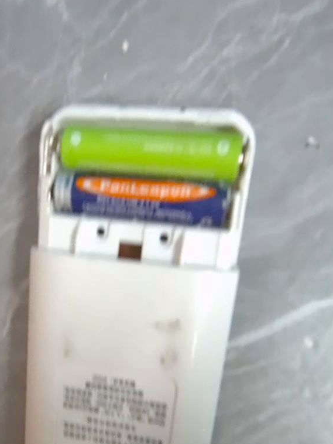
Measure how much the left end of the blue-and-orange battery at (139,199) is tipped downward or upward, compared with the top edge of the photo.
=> Up by 6°
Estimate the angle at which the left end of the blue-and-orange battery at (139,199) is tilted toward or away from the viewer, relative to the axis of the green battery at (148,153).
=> Away by 1°
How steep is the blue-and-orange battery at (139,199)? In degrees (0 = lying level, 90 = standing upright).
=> 1°
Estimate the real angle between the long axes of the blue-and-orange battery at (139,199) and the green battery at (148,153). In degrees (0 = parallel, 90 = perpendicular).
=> 1°
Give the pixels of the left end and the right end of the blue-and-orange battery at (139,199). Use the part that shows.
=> (52,190) and (230,208)
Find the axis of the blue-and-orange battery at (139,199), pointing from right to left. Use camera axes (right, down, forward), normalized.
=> x=-0.99, y=-0.12, z=0.06
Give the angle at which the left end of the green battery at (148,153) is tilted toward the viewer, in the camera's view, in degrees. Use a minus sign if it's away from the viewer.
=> -6
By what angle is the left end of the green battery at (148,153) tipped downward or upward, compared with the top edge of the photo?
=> Up by 4°
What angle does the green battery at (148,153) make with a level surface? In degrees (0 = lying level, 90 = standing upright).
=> 0°
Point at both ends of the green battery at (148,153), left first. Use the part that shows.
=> (60,146) and (242,159)
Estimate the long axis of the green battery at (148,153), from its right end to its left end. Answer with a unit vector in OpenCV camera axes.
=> x=-0.99, y=-0.12, z=0.04
